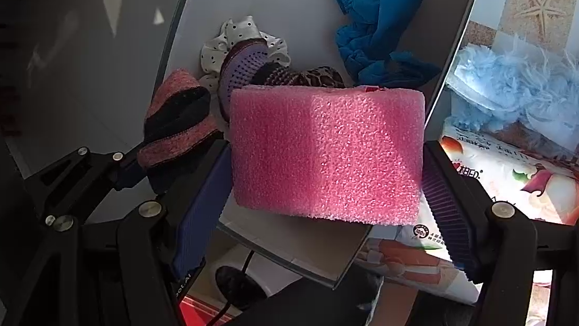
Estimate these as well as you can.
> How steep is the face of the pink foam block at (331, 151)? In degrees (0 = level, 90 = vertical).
10°.
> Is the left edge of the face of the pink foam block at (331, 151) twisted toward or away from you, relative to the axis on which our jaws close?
Away.
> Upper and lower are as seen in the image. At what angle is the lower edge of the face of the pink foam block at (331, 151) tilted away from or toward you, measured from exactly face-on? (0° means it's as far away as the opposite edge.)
Away by 15°.
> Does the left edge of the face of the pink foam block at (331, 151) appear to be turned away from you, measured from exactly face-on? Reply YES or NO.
YES
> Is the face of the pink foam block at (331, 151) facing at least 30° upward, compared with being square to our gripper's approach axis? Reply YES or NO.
NO
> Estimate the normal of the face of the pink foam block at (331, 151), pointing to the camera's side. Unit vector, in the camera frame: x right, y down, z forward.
(-0.30, 0.29, -0.91)
